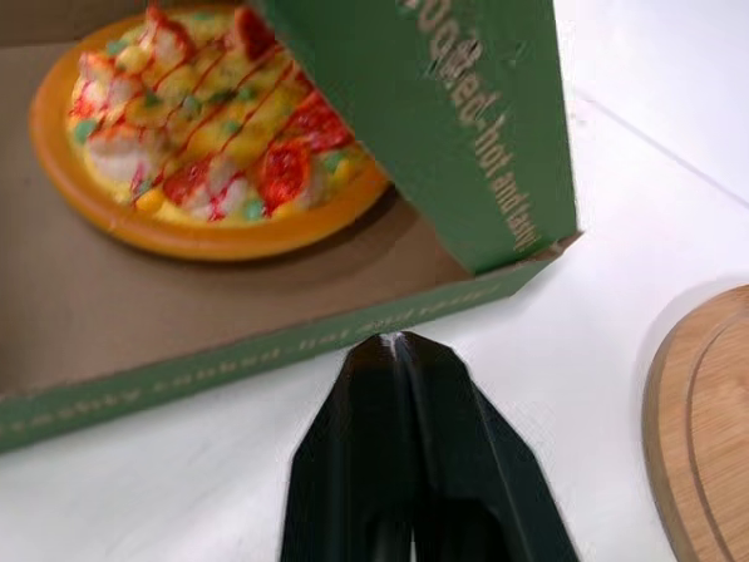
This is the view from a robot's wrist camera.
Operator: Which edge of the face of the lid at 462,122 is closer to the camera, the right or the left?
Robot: the left edge
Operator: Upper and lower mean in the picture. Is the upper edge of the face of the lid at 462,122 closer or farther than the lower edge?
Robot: closer
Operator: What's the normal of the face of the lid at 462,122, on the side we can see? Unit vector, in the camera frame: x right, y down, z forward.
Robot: (0.42, 0.77, -0.49)
